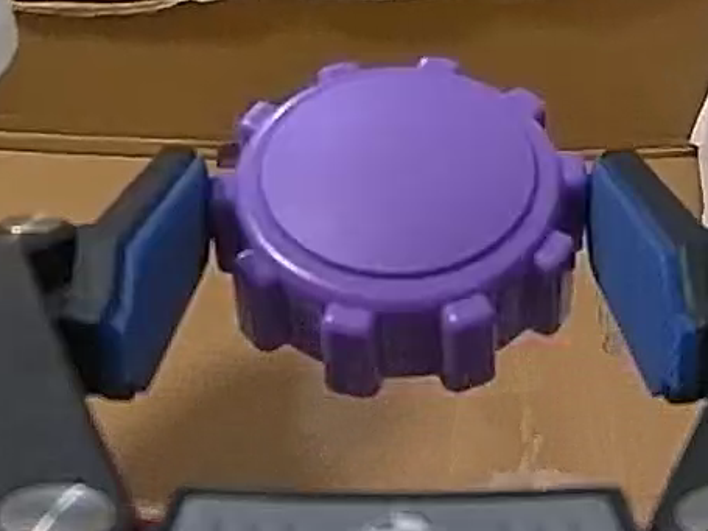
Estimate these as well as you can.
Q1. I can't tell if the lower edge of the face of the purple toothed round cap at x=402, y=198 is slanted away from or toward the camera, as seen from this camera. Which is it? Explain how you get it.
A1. Normal (right, down, forward): x=-0.03, y=-0.61, z=-0.79
Result: Toward

